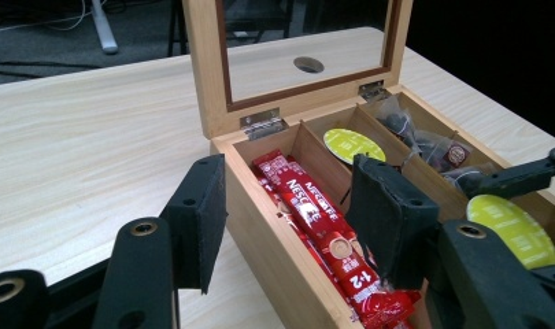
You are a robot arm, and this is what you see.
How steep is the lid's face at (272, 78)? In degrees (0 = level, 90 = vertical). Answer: 63°
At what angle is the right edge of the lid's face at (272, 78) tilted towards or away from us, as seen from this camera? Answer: 37° away
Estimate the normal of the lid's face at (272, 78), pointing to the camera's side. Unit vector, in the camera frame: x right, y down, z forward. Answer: (0.62, 0.29, -0.73)
